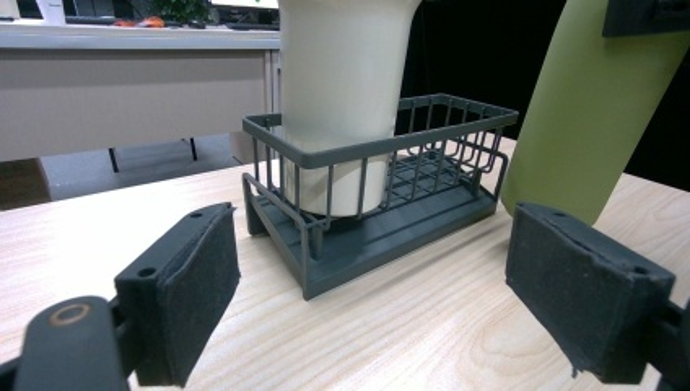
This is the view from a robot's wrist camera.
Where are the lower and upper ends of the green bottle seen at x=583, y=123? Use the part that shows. x=542, y=223 and x=634, y=1
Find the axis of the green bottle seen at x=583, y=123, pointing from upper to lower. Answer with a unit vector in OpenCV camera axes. x=-0.08, y=0.87, z=0.49
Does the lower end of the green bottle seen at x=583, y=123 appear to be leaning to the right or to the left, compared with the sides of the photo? left
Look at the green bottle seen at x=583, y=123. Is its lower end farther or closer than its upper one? farther
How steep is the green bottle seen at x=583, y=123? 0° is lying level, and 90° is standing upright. 87 degrees
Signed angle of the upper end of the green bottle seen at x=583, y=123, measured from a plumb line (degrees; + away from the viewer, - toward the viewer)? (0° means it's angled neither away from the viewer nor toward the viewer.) -1
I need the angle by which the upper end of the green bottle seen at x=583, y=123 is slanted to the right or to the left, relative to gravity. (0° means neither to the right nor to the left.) 2 degrees right
